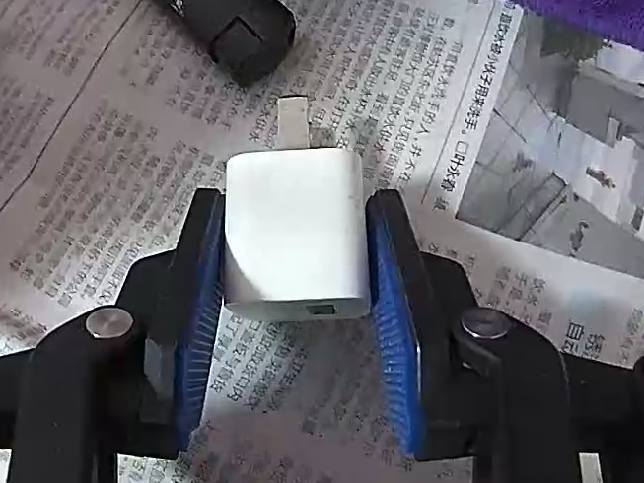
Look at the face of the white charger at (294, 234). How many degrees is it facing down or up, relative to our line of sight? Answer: Up by 12°.
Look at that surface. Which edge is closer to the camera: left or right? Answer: Right.
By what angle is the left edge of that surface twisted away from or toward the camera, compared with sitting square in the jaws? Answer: Away by 11°.
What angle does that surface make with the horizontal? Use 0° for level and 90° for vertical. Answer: 7°.
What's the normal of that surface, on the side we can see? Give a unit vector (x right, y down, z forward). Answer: x=-0.16, y=-0.19, z=-0.97
